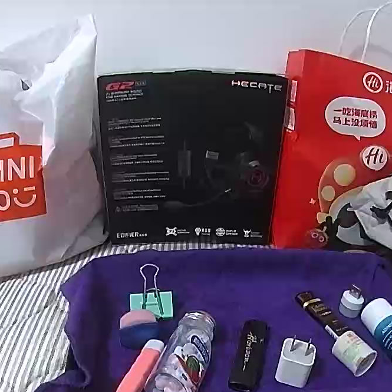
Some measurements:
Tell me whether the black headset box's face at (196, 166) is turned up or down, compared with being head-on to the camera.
down
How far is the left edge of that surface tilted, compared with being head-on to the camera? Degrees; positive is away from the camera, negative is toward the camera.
0
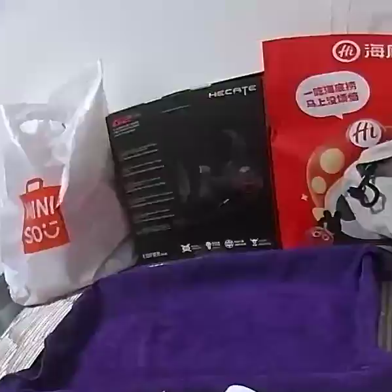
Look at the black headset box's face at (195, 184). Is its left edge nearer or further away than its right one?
further away
